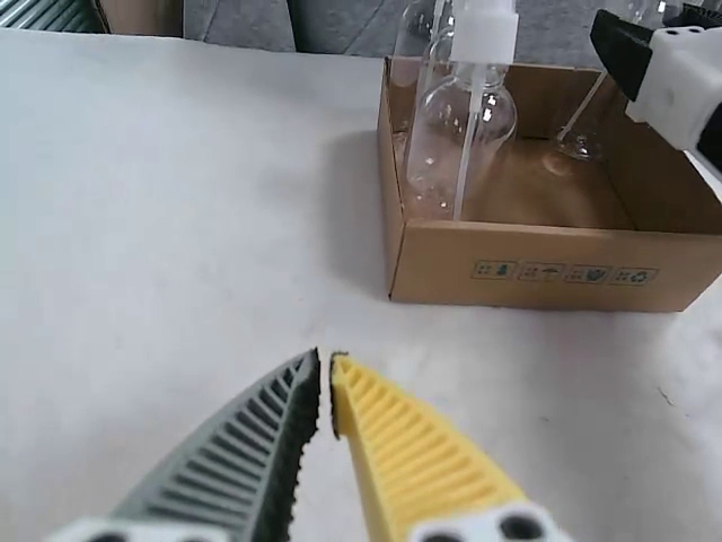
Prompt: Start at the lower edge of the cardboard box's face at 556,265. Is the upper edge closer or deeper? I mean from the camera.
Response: Closer

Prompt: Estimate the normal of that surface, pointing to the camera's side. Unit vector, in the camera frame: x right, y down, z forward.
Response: [0.04, 0.76, -0.64]

